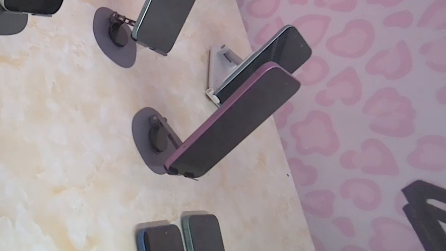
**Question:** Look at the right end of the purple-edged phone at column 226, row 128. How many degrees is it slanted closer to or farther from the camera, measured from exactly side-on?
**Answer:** closer to the camera by 5 degrees

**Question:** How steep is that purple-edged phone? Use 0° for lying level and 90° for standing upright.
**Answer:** 61 degrees

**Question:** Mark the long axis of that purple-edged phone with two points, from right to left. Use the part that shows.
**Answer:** column 288, row 72 and column 173, row 176

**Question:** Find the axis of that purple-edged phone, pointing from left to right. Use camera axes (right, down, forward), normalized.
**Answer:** (0.71, -0.69, -0.09)

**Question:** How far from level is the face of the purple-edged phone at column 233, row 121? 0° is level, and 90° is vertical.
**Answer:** 61 degrees

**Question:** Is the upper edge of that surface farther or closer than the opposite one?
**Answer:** closer

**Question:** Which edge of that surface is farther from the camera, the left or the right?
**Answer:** the right edge

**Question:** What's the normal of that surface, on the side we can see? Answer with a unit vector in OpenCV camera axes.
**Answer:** (0.44, 0.55, -0.71)

